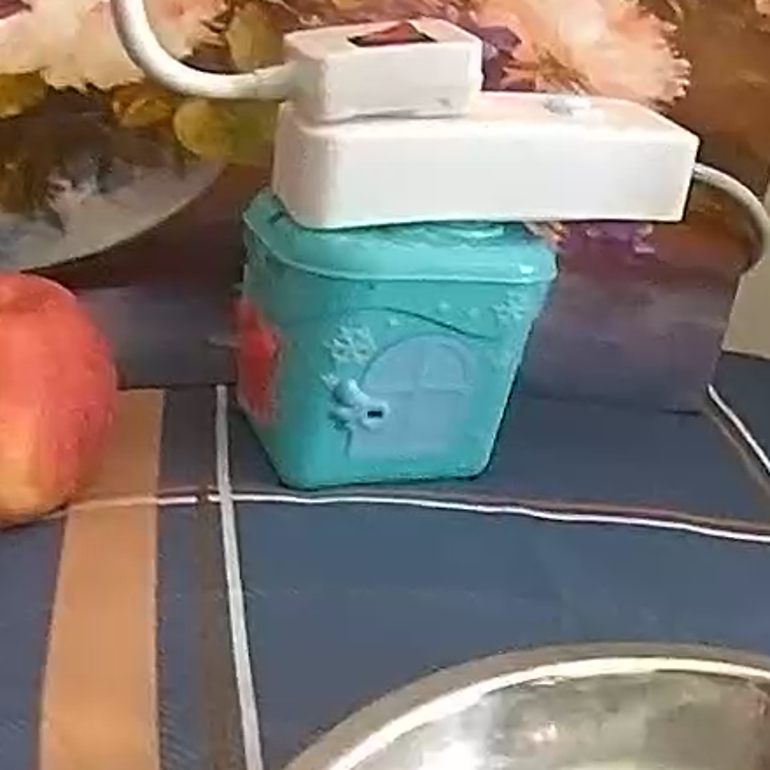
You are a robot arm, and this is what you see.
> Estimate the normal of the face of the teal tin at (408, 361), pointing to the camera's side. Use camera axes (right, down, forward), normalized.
(0.30, 0.49, -0.82)
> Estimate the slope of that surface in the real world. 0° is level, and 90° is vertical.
87 degrees
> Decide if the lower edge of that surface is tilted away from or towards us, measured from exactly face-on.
away
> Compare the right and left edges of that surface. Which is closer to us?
left
